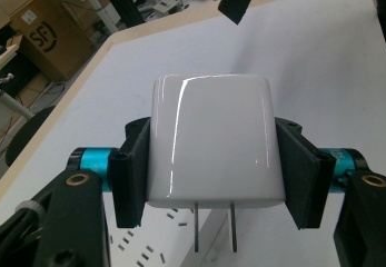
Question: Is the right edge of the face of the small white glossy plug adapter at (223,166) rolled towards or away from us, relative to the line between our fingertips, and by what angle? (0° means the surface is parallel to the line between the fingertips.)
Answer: Towards by 11°

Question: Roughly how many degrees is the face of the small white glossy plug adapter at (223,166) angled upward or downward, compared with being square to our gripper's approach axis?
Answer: Up by 29°

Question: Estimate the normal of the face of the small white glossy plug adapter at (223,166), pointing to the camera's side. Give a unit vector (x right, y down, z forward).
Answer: (-0.18, -0.20, -0.96)

